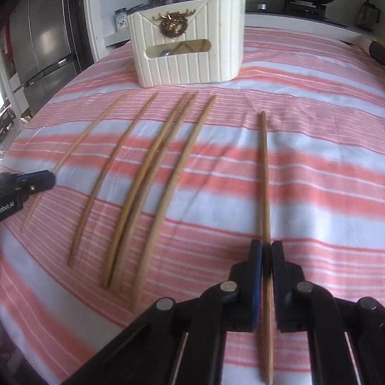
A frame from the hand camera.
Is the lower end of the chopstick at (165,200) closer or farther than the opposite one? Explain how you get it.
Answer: Ends: lower (134,311); upper (216,95)
Axis, upper to lower (right, down, forward): x=-0.29, y=0.82, z=-0.50
Result: Closer.
